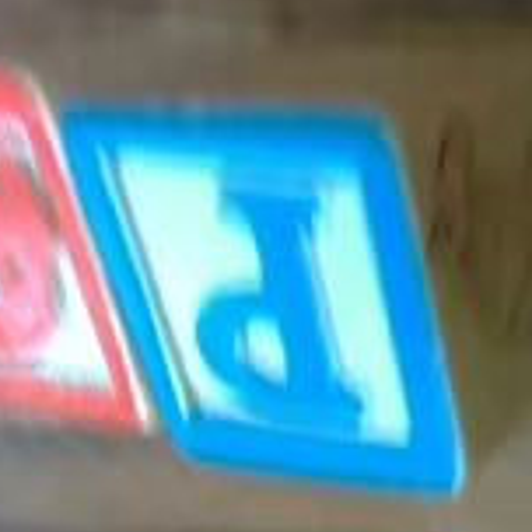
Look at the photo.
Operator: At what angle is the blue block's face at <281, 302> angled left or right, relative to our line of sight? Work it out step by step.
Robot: Normal (right, down, forward): x=-0.60, y=0.36, z=-0.72
Result: 39° left.
